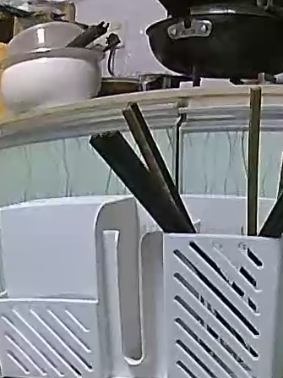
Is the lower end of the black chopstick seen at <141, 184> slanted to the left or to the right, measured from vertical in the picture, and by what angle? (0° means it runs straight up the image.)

To the right by 39°.

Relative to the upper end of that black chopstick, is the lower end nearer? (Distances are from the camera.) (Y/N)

N

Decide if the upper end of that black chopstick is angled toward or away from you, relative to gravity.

Toward me.

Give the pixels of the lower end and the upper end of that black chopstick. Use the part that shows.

<183, 237> and <98, 131>

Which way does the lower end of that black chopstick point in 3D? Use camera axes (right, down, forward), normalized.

(0.59, 0.76, 0.28)

